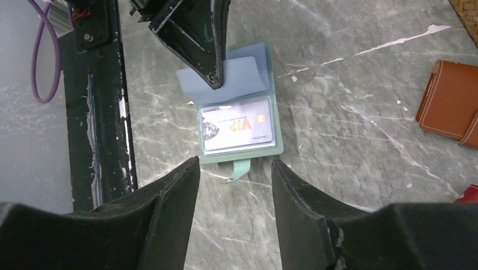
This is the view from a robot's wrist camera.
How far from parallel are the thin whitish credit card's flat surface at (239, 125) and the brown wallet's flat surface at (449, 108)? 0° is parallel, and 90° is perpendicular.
4 deg.
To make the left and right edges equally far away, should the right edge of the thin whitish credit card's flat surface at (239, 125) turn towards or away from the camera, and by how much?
Turn it away from the camera by 16 deg.
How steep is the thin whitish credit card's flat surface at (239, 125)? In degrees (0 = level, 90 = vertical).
5 deg.
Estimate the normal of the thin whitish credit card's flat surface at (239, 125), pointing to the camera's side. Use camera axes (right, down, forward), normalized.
(-0.27, -0.03, -0.96)
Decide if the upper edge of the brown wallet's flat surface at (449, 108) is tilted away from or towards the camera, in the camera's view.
Away from the camera.
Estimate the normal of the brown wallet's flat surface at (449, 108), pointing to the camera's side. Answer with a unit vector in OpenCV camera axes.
(-0.31, -0.09, -0.95)
